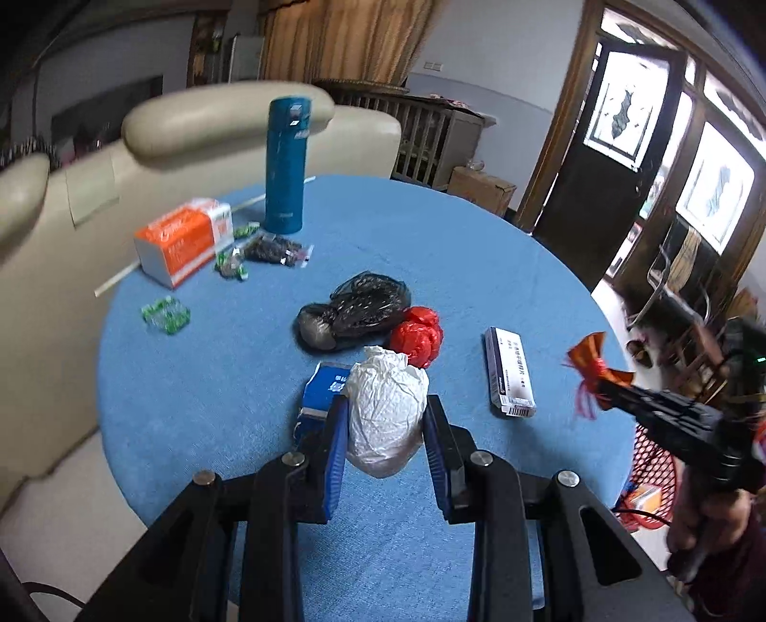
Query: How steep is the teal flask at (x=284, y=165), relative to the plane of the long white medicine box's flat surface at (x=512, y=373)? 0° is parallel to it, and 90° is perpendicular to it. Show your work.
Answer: Ends: upper (x=289, y=96); lower (x=284, y=235)
Axis, lower to upper (right, down, forward): x=0.17, y=-0.70, z=-0.69
Other normal: x=0.17, y=-0.73, z=-0.66
Result: 88°
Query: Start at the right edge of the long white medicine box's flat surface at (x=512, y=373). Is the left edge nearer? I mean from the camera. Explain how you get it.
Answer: Normal (right, down, forward): x=0.17, y=-0.73, z=-0.66
Result: yes
